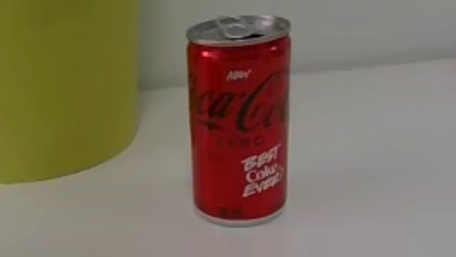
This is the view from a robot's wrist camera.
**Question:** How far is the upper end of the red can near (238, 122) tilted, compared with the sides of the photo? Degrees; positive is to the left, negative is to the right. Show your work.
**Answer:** Ends: upper (235, 16); lower (239, 223)
Result: 1

